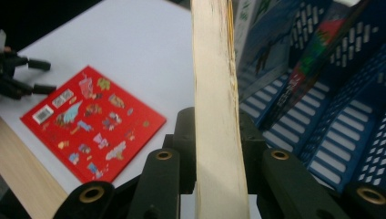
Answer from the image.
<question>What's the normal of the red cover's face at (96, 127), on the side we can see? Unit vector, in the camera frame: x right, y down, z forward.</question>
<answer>x=-0.05, y=-0.48, z=-0.87</answer>
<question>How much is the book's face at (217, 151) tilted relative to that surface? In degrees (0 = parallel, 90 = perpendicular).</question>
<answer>9°</answer>
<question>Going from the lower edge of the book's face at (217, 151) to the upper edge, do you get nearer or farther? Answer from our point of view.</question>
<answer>Farther</answer>
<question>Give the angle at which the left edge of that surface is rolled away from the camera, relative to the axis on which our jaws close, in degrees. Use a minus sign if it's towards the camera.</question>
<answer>3</answer>
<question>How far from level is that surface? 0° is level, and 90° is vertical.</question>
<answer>12°</answer>
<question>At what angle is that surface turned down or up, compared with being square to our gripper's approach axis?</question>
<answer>Up by 38°</answer>
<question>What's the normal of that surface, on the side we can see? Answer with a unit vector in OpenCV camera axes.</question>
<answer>x=-0.04, y=-0.34, z=-0.94</answer>
